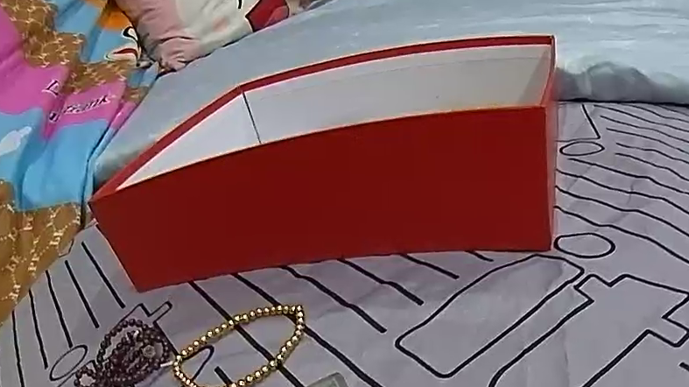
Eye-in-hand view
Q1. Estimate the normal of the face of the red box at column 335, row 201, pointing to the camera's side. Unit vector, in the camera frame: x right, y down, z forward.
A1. x=-0.29, y=0.49, z=-0.82

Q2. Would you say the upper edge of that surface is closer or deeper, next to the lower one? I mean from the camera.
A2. Closer

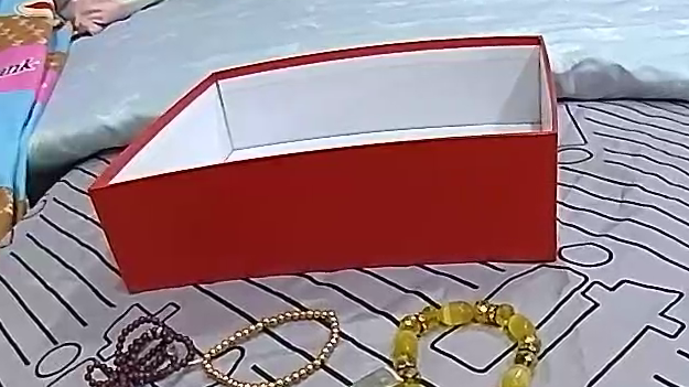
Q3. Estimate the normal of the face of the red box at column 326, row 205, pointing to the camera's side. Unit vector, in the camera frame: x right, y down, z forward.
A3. x=-0.19, y=0.48, z=-0.86

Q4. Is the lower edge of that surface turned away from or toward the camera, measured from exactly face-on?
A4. Away from the camera

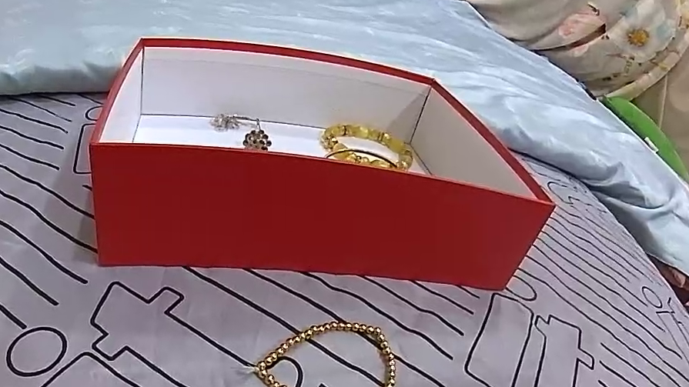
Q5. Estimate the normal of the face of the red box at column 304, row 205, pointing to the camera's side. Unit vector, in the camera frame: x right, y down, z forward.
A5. x=0.21, y=0.57, z=-0.79

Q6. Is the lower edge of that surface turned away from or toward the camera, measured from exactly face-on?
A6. Away from the camera

